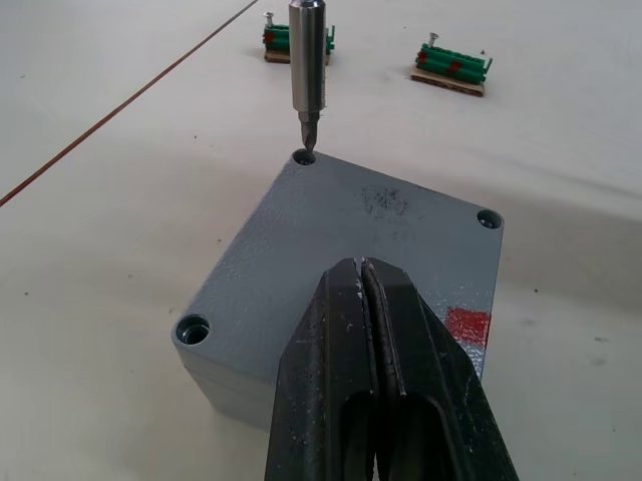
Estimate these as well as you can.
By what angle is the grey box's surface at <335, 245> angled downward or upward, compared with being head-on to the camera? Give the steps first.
Normal (right, down, forward): [0.09, -0.61, -0.79]
Result: Up by 37 deg.

